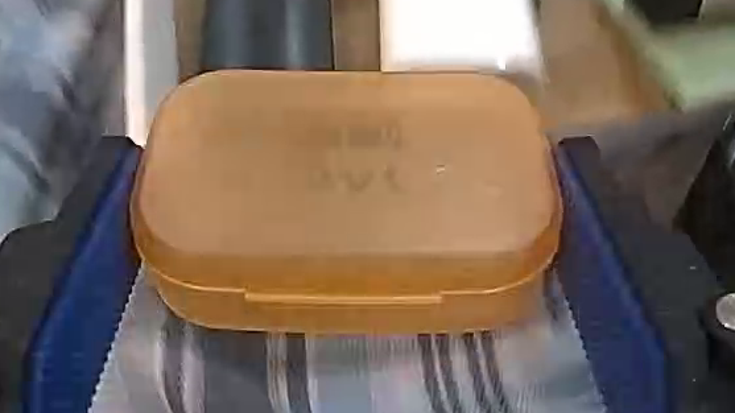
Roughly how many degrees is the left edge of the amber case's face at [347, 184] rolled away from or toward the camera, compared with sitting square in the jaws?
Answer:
Away by 2 deg
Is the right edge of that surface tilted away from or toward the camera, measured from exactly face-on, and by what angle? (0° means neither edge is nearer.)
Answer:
Toward by 2 deg
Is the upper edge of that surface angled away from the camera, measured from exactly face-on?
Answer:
Yes
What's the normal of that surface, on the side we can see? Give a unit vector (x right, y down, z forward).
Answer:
(-0.01, -0.53, -0.85)
